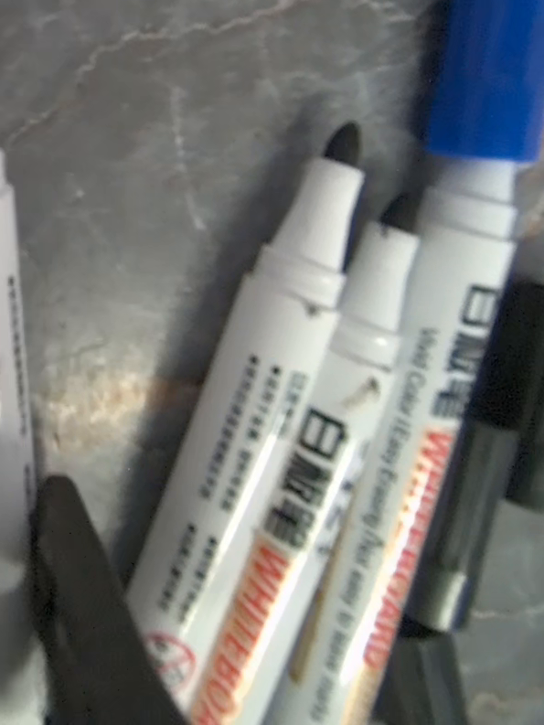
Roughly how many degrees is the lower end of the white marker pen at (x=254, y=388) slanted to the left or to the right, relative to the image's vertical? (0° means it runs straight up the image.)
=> 21° left
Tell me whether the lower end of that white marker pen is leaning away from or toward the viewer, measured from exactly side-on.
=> Away
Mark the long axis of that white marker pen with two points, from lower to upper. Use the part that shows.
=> (x=141, y=676) and (x=356, y=125)
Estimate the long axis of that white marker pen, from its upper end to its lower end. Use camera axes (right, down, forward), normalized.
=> x=-0.40, y=0.90, z=0.17
